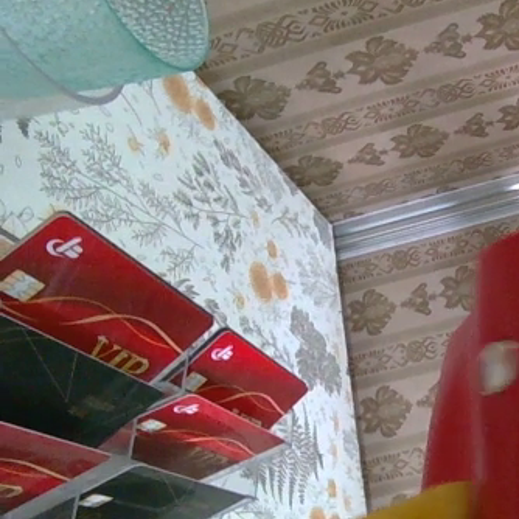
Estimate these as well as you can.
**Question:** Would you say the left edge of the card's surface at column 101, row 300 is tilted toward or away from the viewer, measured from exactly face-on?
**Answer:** toward

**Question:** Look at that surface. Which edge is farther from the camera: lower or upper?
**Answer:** lower

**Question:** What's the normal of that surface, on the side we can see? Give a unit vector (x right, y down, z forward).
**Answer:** x=0.50, y=0.54, z=-0.68

